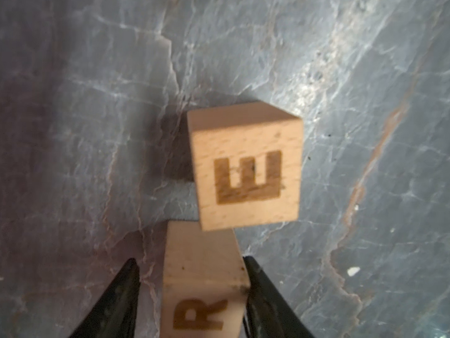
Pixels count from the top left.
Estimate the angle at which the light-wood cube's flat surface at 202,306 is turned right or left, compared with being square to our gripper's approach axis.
right by 1 degree

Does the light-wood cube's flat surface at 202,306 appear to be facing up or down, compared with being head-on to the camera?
down

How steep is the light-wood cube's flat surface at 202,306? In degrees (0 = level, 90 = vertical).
2 degrees

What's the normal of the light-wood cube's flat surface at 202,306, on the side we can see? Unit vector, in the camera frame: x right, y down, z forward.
(0.17, 0.39, -0.90)

